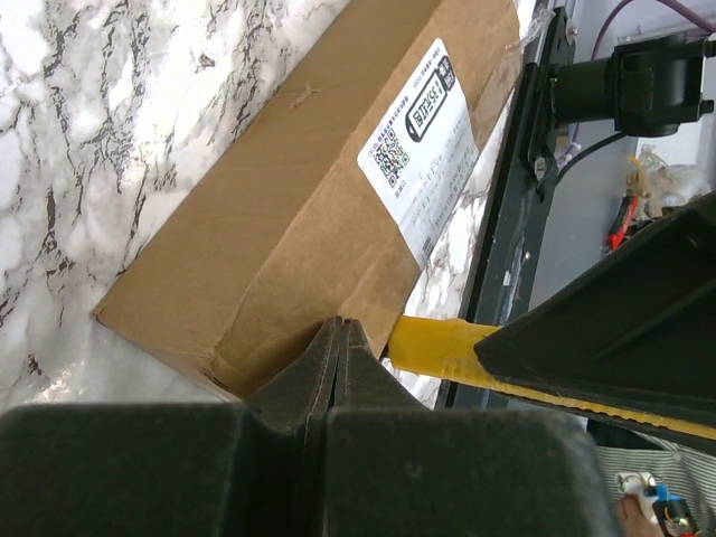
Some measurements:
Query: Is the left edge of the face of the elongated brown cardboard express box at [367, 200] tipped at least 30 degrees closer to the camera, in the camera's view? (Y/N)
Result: Y
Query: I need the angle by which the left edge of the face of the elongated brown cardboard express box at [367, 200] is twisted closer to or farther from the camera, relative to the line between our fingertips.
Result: 48 degrees closer to the camera
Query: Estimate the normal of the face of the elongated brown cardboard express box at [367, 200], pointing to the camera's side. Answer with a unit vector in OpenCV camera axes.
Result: (0.74, 0.09, -0.67)
